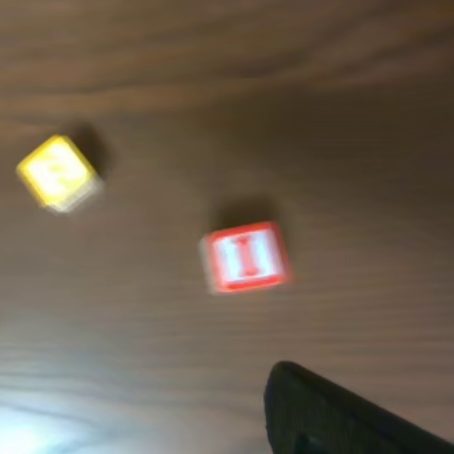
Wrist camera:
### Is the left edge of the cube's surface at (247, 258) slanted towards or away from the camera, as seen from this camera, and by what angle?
towards by 6°

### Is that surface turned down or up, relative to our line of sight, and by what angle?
up by 2°

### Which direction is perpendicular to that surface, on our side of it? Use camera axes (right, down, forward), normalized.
(0.06, -0.10, -0.99)

